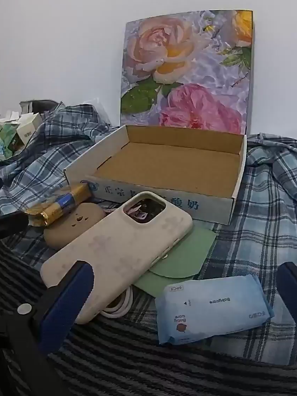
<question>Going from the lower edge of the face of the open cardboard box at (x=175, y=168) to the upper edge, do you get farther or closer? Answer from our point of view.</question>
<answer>Farther</answer>
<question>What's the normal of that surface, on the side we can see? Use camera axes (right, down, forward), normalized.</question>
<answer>[-0.14, -0.76, -0.63]</answer>
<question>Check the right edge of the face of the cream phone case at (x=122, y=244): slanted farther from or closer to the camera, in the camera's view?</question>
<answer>Closer to the camera</answer>
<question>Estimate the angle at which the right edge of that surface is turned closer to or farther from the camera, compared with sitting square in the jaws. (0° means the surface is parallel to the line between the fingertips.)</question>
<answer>Farther from the camera by 1°</answer>
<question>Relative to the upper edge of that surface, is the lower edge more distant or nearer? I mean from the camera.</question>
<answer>Nearer</answer>
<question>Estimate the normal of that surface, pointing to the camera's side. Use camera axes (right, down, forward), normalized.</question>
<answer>[-0.09, -0.75, -0.66]</answer>
